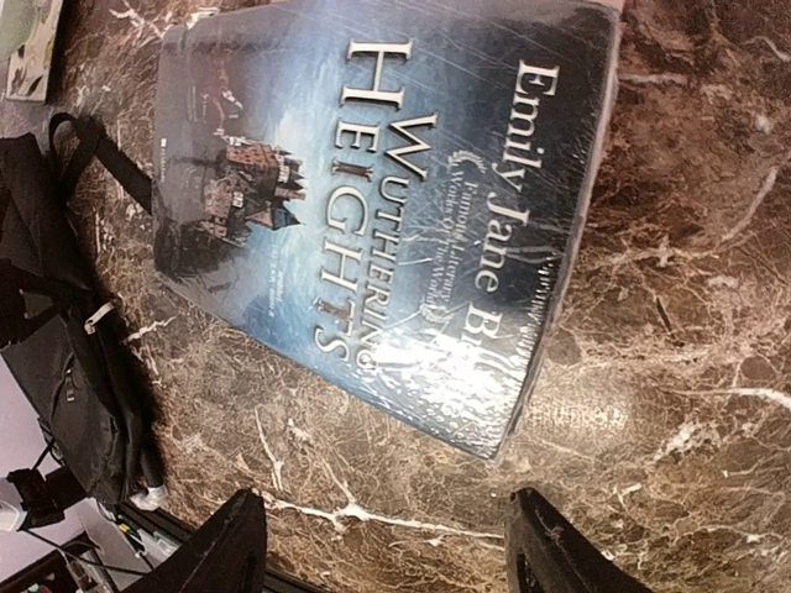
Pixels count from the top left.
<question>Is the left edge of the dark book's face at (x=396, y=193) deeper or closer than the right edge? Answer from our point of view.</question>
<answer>deeper</answer>
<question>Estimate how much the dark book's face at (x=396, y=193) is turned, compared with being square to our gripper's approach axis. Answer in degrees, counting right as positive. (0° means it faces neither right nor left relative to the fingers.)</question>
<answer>-32</answer>
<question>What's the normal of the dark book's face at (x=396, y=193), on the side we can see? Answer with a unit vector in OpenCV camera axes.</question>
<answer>[-0.51, 0.27, -0.82]</answer>
